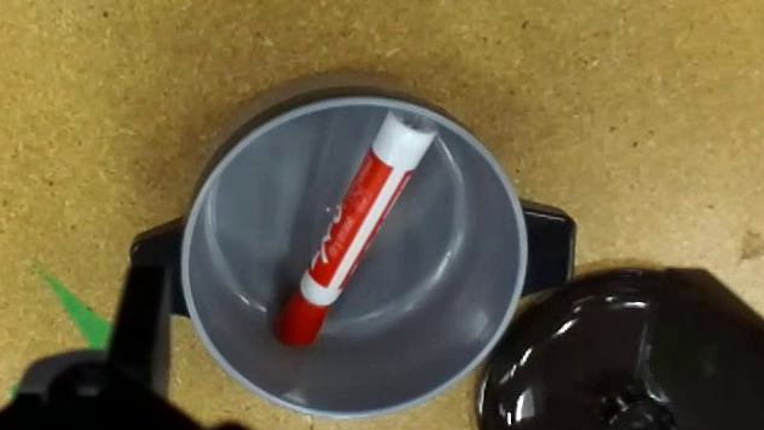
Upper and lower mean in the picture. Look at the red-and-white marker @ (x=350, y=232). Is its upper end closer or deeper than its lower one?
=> closer
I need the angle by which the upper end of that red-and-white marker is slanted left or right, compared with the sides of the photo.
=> right by 28 degrees
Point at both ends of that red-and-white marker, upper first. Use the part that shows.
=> (x=412, y=118) and (x=289, y=345)
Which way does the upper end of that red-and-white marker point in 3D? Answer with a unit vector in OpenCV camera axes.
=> (0.40, -0.72, -0.56)
